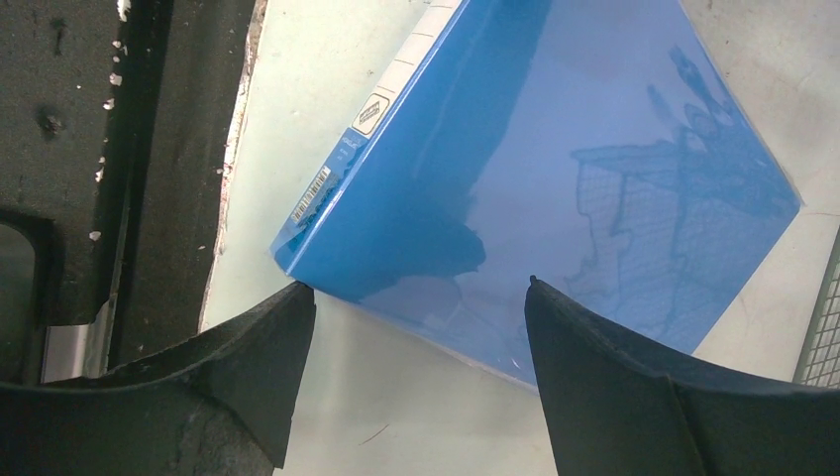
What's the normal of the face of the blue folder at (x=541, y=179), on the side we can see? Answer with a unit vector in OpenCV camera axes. [0.38, 0.30, -0.88]
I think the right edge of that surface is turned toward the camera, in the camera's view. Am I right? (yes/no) No
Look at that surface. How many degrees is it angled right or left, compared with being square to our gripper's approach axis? 26 degrees right
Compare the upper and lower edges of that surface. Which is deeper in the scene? Lower
